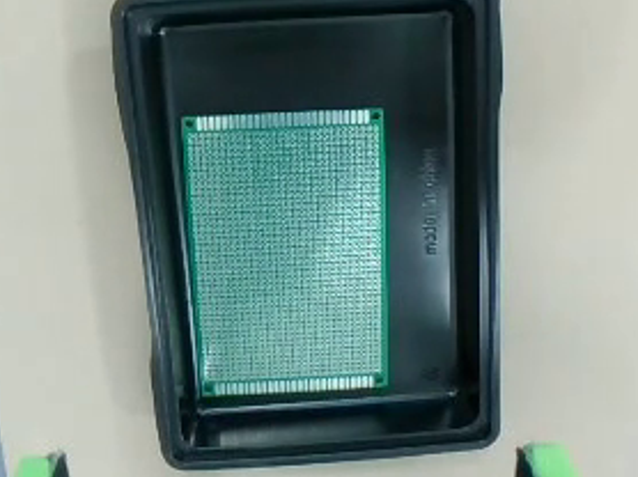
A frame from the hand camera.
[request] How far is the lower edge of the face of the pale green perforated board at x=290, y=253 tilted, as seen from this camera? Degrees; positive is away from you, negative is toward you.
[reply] 17
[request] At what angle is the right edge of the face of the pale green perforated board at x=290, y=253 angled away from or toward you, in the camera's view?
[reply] 2° away
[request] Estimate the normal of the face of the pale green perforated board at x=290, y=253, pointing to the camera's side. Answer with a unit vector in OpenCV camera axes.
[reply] (0.06, 0.27, -0.96)
